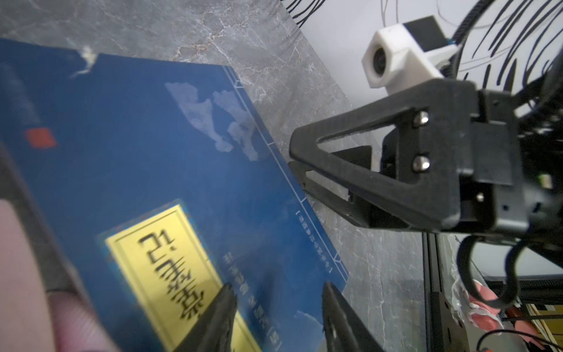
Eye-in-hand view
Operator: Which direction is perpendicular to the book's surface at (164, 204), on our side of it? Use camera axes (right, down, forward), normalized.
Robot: (0.61, -0.39, -0.69)
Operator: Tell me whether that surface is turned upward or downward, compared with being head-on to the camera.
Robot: Upward
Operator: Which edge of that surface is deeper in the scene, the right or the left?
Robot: The right edge
